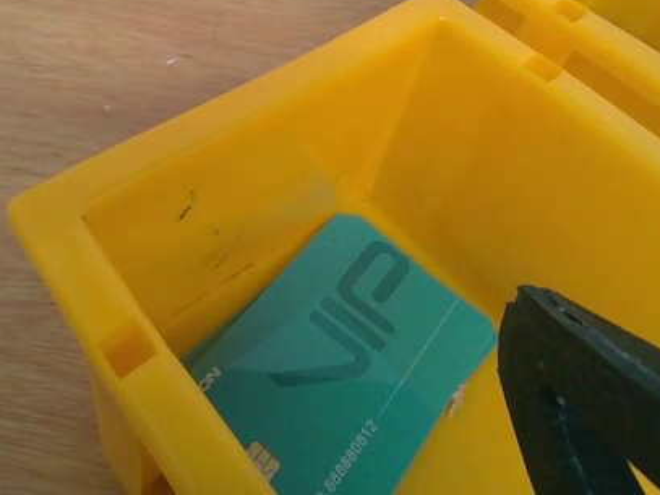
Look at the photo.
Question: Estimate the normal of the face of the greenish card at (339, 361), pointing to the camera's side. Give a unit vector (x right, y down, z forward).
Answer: [0.22, -0.50, -0.84]

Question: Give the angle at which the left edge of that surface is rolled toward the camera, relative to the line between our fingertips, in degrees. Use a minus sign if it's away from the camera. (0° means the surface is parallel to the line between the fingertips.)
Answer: 4

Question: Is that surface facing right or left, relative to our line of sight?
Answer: right

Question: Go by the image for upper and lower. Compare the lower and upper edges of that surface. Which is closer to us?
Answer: lower

